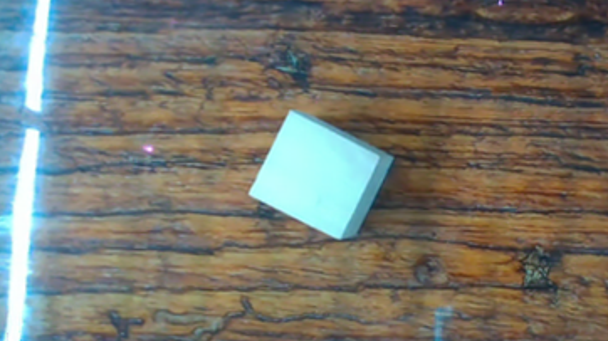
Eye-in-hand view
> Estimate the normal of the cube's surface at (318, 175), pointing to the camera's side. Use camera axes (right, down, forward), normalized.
(-0.23, -0.03, -0.97)
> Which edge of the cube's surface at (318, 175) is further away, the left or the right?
The left edge
